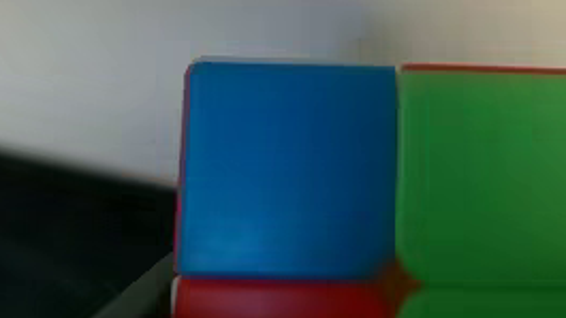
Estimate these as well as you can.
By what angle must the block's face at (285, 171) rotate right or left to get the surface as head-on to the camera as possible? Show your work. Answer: Normal (right, down, forward): (-0.10, -0.07, -0.99)
Result: Turn it 6° right
